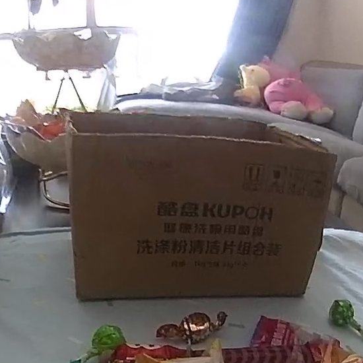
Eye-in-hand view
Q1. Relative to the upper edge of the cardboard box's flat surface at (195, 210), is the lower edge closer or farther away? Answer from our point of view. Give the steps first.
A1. Normal (right, down, forward): x=0.24, y=0.30, z=-0.92
Result: Farther away.

